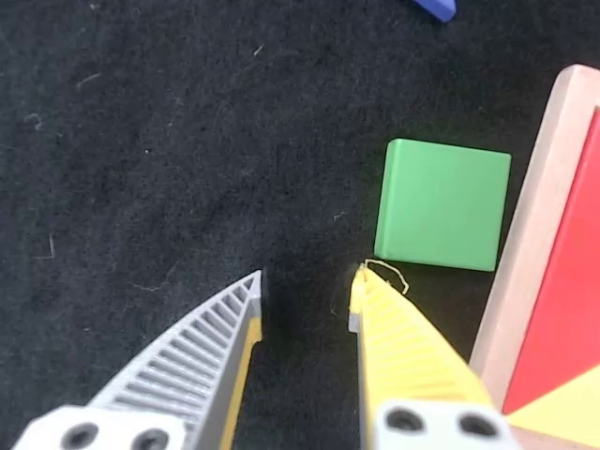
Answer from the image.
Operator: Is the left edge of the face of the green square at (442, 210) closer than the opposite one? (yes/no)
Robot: yes
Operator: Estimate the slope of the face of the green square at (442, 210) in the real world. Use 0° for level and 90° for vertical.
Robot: 1 degree
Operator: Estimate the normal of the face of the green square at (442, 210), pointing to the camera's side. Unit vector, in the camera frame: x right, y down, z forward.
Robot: (0.08, 0.05, -1.00)
